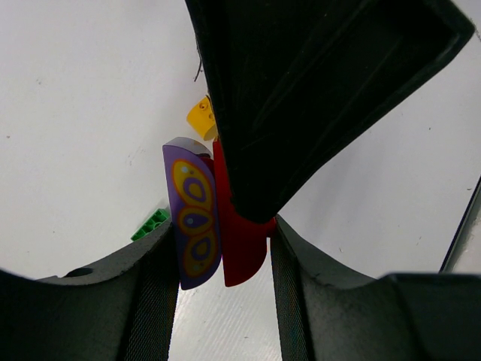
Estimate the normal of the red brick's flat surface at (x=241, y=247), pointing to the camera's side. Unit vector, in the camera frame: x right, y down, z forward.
[0.16, 0.33, -0.93]
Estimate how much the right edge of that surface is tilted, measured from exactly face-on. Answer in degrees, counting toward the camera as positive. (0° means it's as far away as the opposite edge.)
-11
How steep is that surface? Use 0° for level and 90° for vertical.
28°
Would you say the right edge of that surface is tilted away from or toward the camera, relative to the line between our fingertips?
away
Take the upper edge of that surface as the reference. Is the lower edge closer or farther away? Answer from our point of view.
farther away
